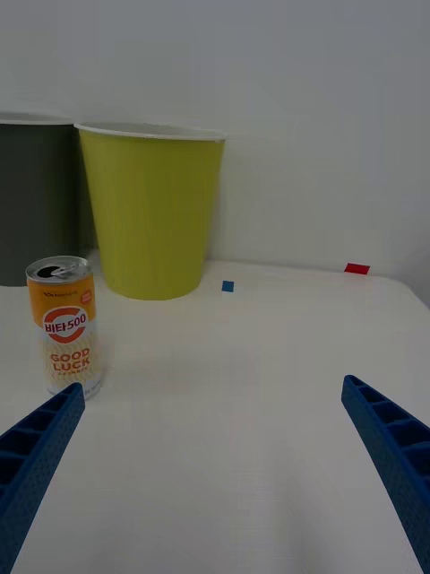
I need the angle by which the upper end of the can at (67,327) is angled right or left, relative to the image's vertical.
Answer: 6 degrees left
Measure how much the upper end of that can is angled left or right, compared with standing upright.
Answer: 0 degrees
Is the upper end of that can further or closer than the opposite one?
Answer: closer
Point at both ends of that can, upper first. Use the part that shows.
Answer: (59,256) and (75,400)
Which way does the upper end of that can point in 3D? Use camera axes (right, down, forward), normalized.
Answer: x=0.08, y=-0.91, z=-0.42
